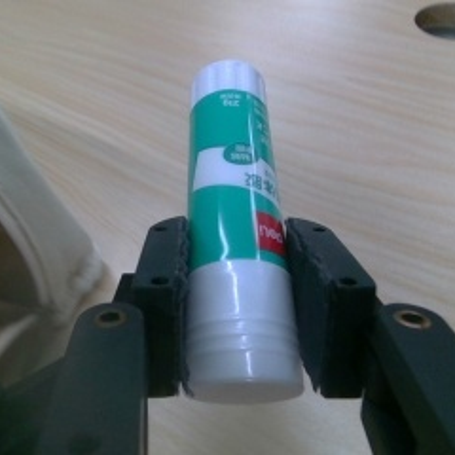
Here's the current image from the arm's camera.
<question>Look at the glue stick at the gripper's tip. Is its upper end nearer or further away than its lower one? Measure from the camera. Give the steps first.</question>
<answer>Ends: upper (230, 60); lower (241, 402)
Axis, lower to upper (right, down, forward): (-0.02, -0.83, 0.55)
Result: further away</answer>
